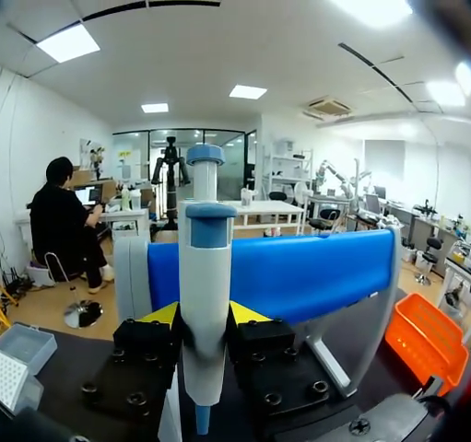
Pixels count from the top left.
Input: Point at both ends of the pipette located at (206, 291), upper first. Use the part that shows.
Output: (204, 145) and (206, 434)
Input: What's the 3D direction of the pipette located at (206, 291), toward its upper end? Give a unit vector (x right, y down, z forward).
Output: (-0.01, -1.00, 0.01)
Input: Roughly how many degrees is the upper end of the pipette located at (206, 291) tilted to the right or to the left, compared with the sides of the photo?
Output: 0 degrees
